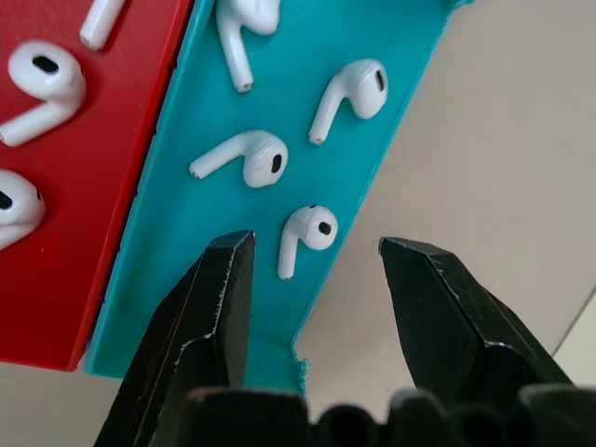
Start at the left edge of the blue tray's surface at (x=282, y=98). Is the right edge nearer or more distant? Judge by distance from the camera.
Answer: More distant.
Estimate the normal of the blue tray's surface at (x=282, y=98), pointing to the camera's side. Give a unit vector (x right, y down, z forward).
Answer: (0.24, 0.33, -0.91)
